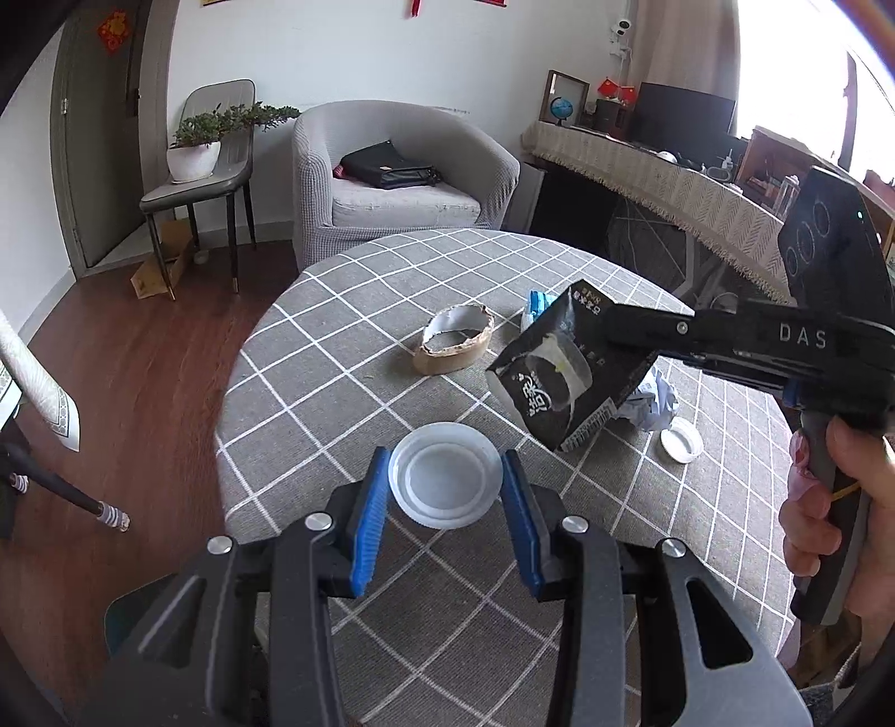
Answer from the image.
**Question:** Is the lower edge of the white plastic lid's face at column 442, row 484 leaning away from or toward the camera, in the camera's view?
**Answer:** Toward

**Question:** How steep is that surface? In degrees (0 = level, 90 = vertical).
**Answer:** 9 degrees

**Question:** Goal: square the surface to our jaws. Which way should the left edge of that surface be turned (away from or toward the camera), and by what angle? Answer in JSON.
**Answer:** {"turn": "away", "degrees": 1}

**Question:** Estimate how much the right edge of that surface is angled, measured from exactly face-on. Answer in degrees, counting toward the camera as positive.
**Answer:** -1

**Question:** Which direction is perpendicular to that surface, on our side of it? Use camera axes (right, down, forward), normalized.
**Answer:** x=0.03, y=-0.65, z=-0.76

